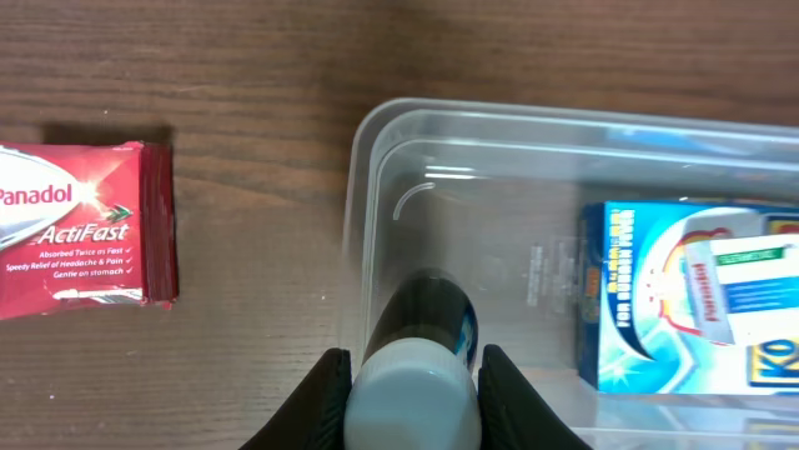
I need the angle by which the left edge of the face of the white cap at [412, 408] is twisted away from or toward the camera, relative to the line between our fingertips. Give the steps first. Normal (right, down, forward): (-0.03, -0.13, -0.99)
Line between the fingertips: (1.00, 0.01, -0.01)
Result: Away by 1 degree.
